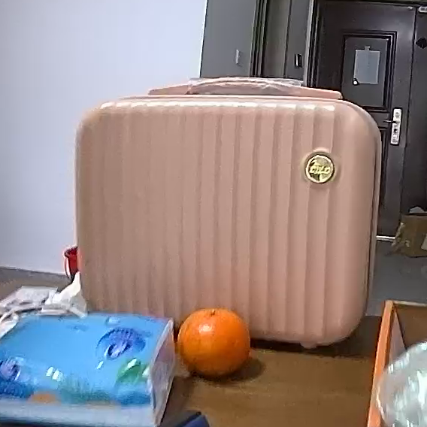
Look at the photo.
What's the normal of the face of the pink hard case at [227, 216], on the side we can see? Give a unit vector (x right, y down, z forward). (-0.32, 0.14, -0.94)
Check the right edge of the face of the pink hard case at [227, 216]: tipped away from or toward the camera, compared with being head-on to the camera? toward
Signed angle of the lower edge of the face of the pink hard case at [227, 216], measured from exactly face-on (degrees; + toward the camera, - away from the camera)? -9
